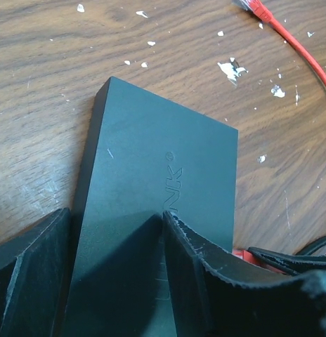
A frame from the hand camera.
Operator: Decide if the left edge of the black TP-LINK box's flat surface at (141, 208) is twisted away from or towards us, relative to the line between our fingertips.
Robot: towards
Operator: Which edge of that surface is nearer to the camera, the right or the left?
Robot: left
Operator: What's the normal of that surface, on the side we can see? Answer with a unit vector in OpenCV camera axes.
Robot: [0.53, -0.19, -0.82]
